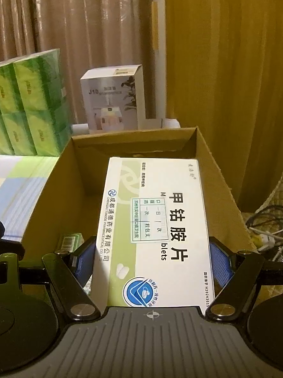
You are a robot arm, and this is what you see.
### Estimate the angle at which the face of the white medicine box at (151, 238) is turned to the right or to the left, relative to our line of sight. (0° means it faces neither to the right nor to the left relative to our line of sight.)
0 degrees

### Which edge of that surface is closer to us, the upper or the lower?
The lower edge

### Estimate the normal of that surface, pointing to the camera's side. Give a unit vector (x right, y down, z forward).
(-0.03, -0.60, -0.80)

